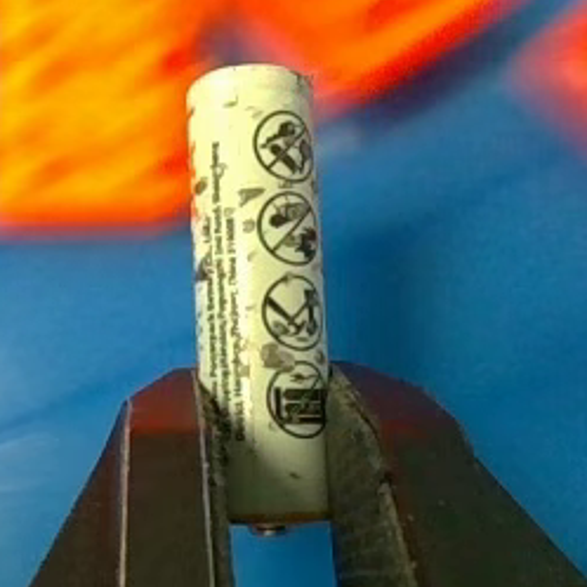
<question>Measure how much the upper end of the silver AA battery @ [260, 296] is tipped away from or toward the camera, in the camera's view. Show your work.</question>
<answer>Ends: upper [244, 65]; lower [274, 524]
Axis, lower to upper (right, down, forward): [-0.07, -0.97, 0.22]
Result: Away by 14 degrees</answer>
